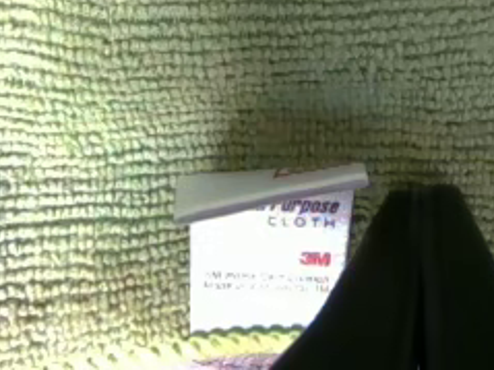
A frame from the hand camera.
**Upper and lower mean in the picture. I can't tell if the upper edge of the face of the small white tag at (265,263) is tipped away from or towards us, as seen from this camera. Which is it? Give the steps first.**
Normal (right, down, forward): [-0.11, 0.52, -0.84]
Result: towards

